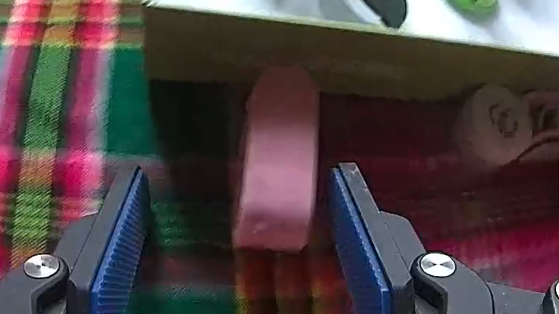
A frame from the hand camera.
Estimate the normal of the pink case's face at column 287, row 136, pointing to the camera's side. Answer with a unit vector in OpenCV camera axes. (0.20, -0.44, -0.87)
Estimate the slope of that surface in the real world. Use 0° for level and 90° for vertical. 5°.
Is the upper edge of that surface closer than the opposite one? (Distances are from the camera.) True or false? False.
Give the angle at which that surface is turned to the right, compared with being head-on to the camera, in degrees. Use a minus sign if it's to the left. 14
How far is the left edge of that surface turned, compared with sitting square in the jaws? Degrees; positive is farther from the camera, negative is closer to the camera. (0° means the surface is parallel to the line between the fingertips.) -7
